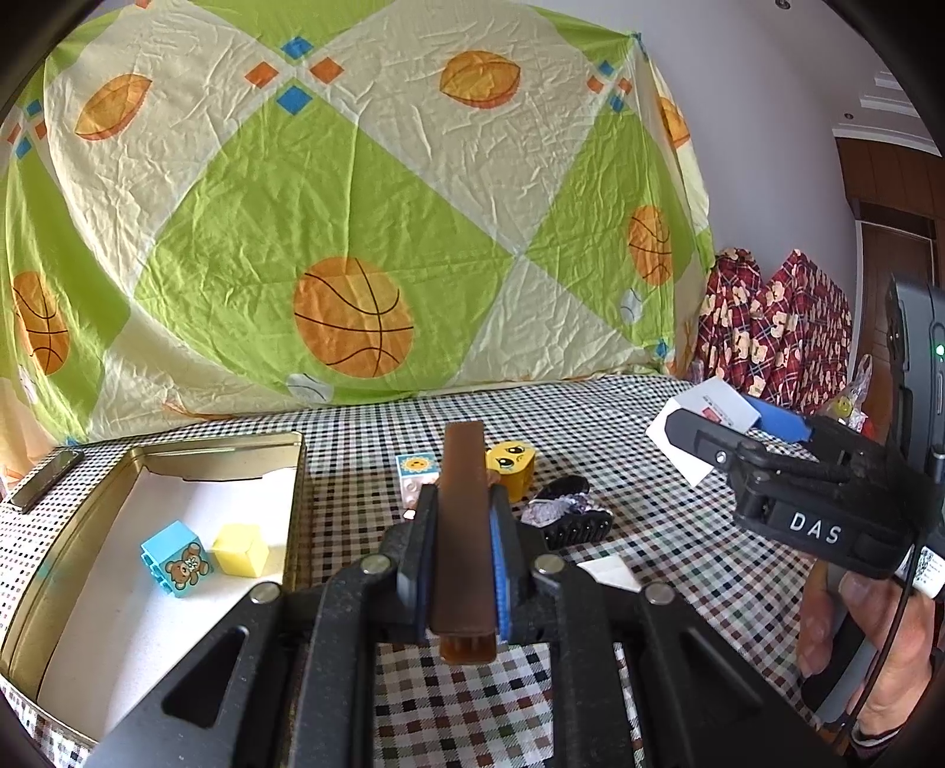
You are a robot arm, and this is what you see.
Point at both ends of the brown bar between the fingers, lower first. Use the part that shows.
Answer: 463,663 and 462,422
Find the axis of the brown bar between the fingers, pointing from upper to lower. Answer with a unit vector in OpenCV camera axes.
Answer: x=0.02, y=0.52, z=-0.86
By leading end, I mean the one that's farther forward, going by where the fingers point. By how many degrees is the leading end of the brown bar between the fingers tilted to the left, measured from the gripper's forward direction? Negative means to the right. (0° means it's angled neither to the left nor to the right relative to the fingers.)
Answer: 0
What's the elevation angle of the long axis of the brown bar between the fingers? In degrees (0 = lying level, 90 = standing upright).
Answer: 14 degrees
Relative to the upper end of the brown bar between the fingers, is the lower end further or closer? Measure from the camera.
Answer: closer
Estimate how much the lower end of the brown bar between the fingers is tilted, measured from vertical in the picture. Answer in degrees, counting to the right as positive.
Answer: 0
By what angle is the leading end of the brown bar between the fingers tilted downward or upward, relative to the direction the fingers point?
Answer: upward by 19 degrees
